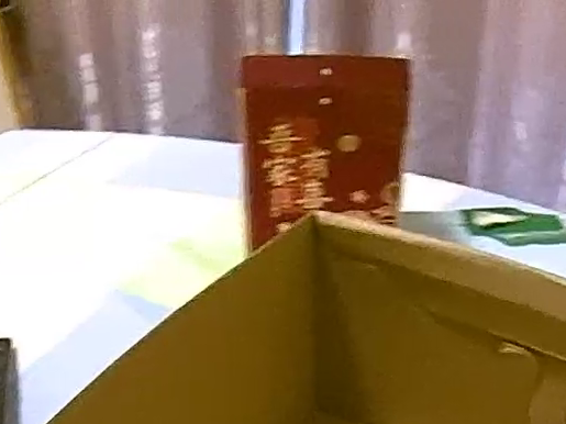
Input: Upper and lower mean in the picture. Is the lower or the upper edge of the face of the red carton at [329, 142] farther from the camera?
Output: the lower edge
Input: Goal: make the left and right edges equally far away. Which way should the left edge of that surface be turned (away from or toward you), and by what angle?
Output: 0°
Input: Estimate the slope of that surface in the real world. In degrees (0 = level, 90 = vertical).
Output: 88°
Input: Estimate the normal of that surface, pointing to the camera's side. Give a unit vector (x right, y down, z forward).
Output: x=-0.04, y=0.40, z=-0.92
